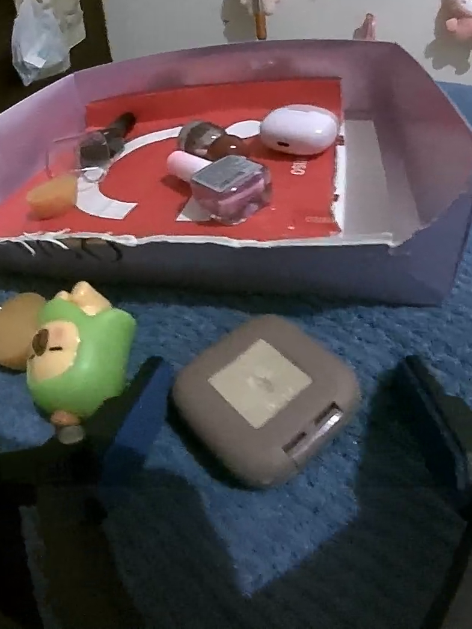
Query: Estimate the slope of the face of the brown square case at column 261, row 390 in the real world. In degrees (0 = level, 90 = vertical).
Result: 1 degree
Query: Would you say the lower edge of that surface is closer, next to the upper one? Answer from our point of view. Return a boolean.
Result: True
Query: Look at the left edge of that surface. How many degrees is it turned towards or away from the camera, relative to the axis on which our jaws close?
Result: 3 degrees away from the camera
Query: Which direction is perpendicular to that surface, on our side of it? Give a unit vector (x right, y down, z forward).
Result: (-0.14, -0.61, -0.78)
